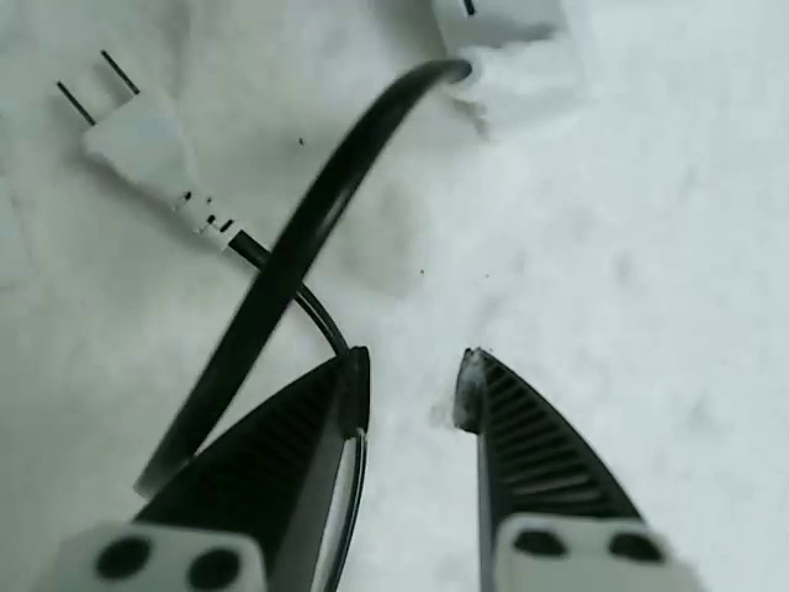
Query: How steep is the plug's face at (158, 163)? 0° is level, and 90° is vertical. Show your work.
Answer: Normal (right, down, forward): (0.17, 0.10, -0.98)
Up: (0.04, 0.14, -0.99)
Result: 8 degrees
